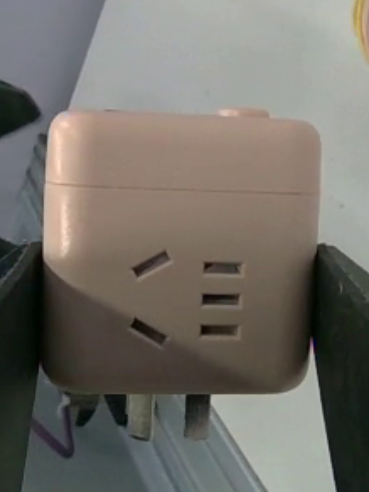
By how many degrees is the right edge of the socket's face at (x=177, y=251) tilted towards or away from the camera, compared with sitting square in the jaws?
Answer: Away from the camera by 5°.
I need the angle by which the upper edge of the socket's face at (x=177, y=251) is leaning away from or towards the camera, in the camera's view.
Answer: Towards the camera by 8°.
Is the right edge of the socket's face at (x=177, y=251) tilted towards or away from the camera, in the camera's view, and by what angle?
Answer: Away from the camera by 4°.
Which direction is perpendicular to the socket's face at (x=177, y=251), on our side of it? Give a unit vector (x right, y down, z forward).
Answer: (0.08, 0.13, -0.99)
